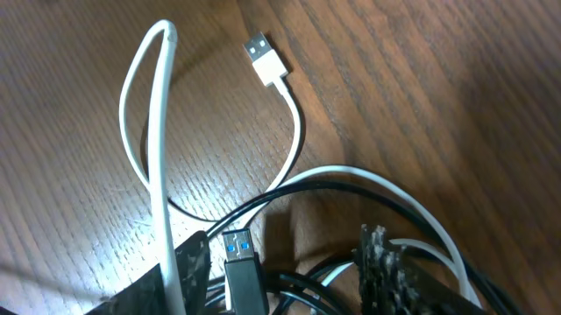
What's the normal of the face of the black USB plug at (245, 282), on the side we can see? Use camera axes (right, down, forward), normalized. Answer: [0.02, 0.08, -1.00]
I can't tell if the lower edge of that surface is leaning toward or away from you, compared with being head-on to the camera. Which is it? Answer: Away from me.
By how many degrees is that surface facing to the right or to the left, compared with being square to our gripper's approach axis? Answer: To the right by 1°.
